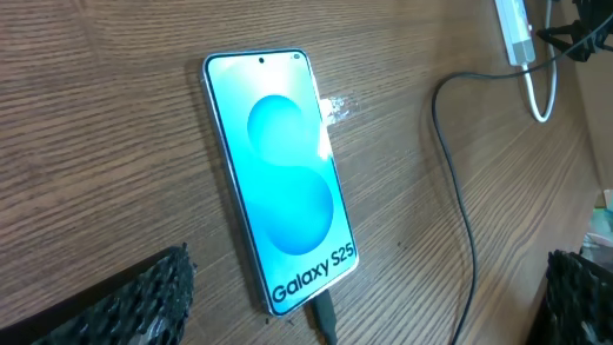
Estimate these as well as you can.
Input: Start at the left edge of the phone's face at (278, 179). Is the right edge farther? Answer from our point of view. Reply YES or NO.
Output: YES
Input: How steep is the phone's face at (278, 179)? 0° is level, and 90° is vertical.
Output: 1°
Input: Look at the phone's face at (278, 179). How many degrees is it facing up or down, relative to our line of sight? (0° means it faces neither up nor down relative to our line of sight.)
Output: 3° up
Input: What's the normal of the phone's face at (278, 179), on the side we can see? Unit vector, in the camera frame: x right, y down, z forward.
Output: x=0.60, y=-0.06, z=-0.80
